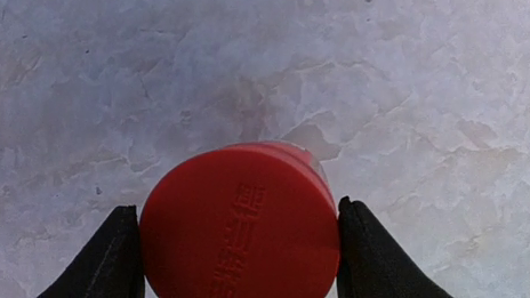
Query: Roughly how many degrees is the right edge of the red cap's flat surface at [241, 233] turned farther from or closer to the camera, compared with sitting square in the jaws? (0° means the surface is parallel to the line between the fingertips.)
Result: 7° closer to the camera
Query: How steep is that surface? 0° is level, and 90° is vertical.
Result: 9°
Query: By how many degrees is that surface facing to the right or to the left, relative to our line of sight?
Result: 7° to the left
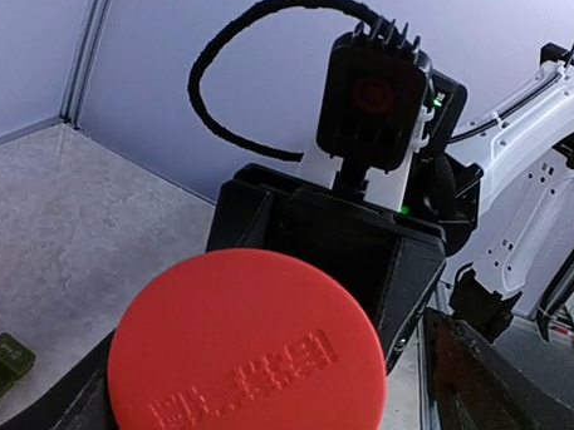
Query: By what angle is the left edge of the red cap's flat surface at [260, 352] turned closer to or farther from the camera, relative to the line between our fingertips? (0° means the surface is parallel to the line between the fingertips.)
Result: 2° farther from the camera
